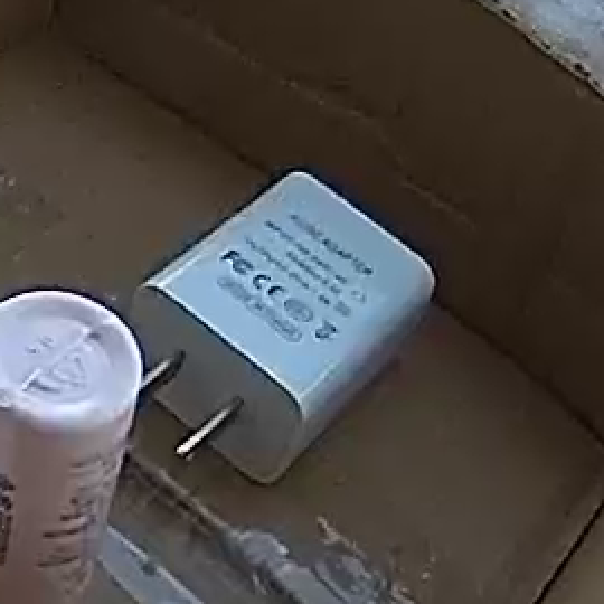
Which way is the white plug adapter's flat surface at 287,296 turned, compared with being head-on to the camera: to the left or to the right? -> to the right
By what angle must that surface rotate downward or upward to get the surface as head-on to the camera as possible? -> turn it 44° downward
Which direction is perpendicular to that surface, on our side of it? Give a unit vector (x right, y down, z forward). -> (0.29, -0.66, -0.69)
